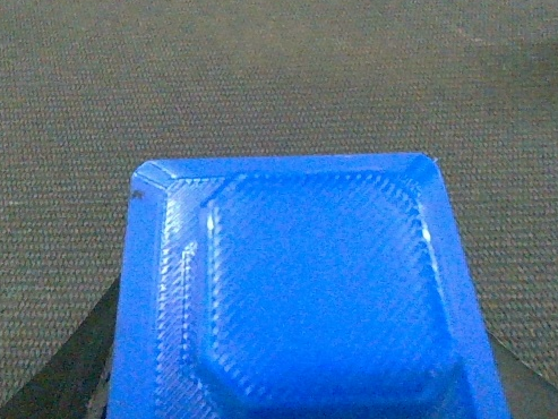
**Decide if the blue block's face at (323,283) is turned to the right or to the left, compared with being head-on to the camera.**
to the right

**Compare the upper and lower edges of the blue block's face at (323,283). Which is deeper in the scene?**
the upper edge

